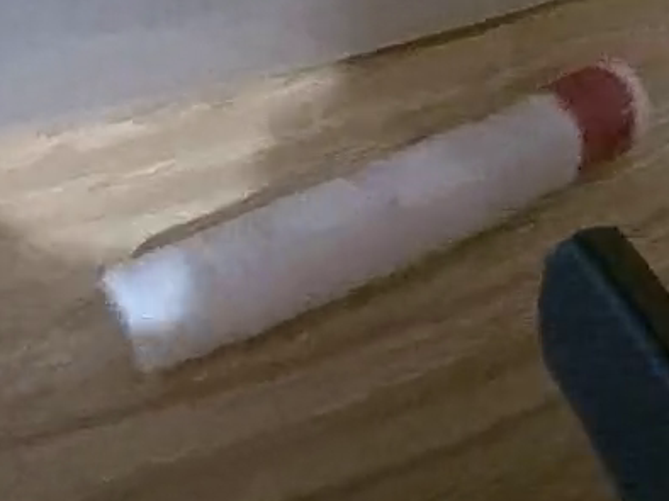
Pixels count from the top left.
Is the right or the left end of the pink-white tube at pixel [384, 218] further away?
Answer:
the right end
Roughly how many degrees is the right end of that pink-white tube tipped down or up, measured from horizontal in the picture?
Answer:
up by 24°
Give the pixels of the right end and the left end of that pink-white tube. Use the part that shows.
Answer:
[644, 93] and [116, 327]
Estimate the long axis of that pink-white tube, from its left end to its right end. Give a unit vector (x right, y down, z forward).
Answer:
(0.87, -0.37, 0.32)
